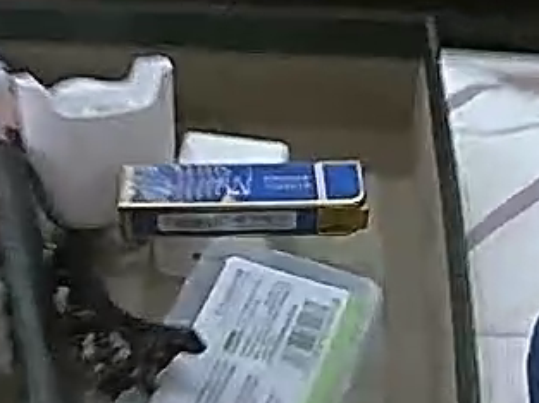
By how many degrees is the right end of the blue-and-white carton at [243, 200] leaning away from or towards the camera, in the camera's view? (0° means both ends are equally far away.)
Away by 3°.
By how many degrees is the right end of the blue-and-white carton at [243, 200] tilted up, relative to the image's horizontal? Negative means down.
1
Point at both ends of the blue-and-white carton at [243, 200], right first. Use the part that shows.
[369, 198] and [117, 201]
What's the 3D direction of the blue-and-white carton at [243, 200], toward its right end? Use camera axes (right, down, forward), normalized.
x=1.00, y=-0.01, z=0.07
